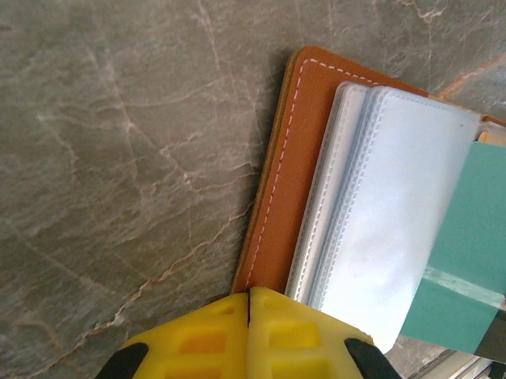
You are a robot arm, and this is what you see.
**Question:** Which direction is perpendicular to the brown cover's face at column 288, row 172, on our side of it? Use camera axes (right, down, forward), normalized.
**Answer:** (0.39, 0.34, -0.86)

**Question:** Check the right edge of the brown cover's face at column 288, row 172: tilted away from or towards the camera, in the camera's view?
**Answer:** Away

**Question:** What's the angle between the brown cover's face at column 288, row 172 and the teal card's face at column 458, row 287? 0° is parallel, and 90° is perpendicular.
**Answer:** 29°

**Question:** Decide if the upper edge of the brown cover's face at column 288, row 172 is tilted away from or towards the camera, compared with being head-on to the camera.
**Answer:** Towards

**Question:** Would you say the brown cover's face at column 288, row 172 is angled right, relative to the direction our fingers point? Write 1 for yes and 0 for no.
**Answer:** 1

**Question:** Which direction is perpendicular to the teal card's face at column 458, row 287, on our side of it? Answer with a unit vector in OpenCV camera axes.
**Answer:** (-0.12, 0.36, -0.93)

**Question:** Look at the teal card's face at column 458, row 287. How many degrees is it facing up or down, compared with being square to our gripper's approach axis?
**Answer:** Up by 5°

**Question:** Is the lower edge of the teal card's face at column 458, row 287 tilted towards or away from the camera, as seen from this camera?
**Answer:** Away

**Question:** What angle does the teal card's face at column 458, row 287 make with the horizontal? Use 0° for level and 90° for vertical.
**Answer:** 37°

